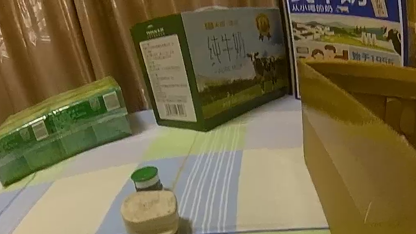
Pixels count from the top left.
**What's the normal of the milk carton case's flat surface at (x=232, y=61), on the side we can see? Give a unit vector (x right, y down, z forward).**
x=0.73, y=0.08, z=-0.68

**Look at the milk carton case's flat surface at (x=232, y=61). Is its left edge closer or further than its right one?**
closer

